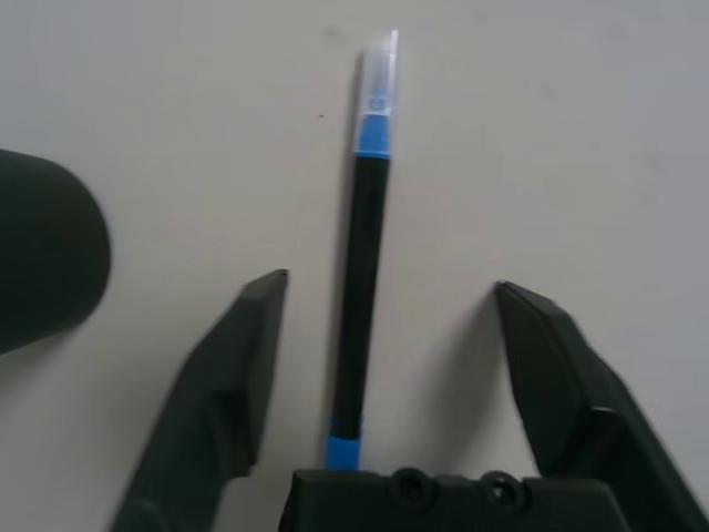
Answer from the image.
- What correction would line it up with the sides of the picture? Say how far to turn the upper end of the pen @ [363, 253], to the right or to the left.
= turn it to the left by 6°
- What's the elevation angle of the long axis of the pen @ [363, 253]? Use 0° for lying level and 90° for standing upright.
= 0°
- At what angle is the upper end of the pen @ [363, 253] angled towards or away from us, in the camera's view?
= towards us by 7°
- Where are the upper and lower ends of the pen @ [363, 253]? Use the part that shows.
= [384, 29] and [341, 470]
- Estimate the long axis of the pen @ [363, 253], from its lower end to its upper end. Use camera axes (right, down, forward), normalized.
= (0.09, -0.99, -0.13)
